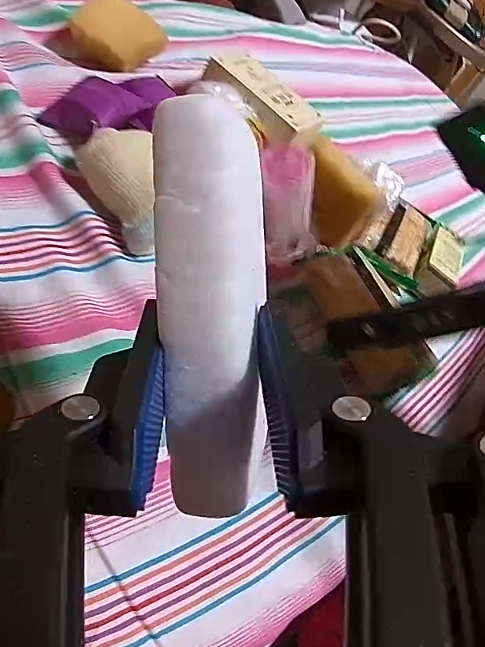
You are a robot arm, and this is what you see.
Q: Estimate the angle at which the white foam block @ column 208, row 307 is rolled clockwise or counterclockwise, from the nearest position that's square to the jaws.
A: Counterclockwise by 2 degrees.
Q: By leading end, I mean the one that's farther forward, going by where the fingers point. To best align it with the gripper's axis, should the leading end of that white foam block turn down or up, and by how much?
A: Turn it down by 69 degrees.
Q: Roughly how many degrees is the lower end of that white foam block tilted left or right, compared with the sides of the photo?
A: Right by 2 degrees.
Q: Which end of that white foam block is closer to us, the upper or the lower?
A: The upper end.
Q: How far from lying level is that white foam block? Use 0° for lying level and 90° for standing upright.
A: 37 degrees.
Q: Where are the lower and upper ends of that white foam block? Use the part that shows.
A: column 214, row 518 and column 203, row 94
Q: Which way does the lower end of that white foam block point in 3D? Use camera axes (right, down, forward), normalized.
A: [0.02, 0.98, 0.19]
